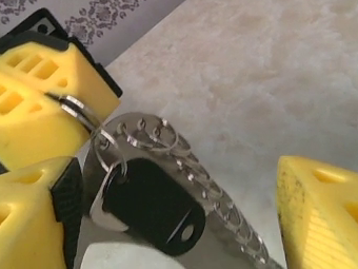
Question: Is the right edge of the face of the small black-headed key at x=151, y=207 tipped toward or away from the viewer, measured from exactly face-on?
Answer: away

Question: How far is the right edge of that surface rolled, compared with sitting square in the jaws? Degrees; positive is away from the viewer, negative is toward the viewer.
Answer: 26

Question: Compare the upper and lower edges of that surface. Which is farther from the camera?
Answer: lower

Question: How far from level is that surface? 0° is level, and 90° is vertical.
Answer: 76 deg

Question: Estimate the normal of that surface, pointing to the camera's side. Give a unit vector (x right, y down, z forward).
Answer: x=0.45, y=0.09, z=-0.89

